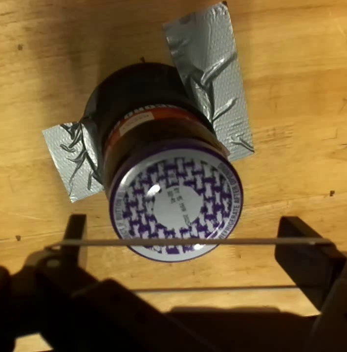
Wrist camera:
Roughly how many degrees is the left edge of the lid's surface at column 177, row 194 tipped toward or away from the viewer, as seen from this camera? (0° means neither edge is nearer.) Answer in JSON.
{"direction": "toward", "degrees": 10}

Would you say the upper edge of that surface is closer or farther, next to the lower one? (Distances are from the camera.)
closer

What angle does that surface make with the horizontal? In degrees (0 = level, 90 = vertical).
3°

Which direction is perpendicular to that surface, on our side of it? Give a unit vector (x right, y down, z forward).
(0.14, 0.37, -0.92)

